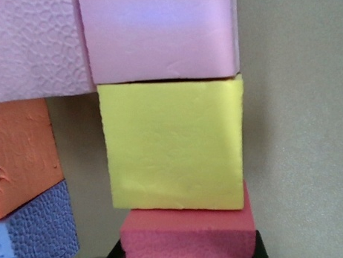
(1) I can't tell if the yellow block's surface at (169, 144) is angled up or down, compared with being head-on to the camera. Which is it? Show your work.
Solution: Normal (right, down, forward): x=-0.20, y=0.25, z=-0.95
Result: down
